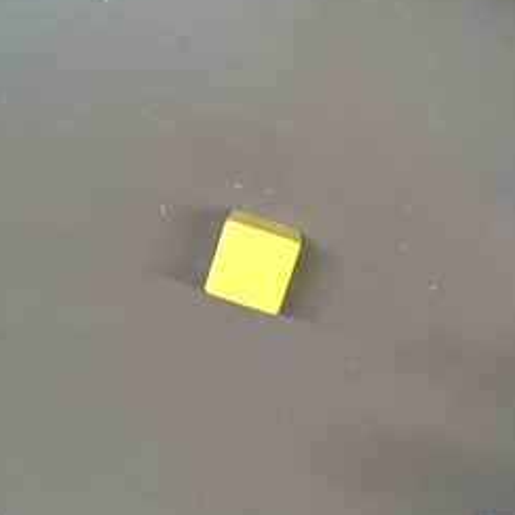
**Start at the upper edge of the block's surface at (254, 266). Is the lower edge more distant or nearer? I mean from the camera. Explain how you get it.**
Normal (right, down, forward): [-0.07, 0.18, -0.98]
Result: More distant.

